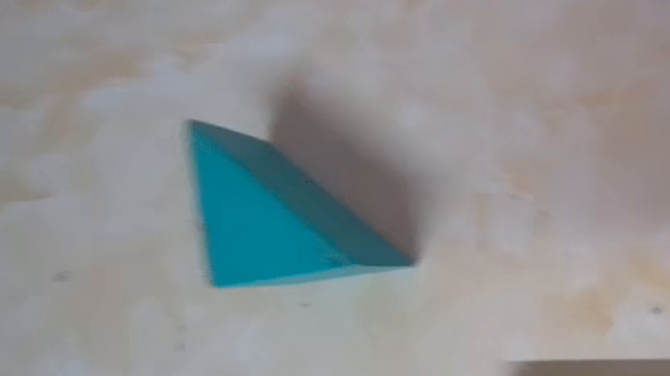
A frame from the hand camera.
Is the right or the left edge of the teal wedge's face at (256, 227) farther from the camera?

Left

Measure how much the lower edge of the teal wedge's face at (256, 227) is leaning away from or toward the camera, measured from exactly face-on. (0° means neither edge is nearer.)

Toward by 5°

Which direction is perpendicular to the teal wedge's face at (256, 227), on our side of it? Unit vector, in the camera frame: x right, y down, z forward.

x=-0.54, y=-0.12, z=-0.83

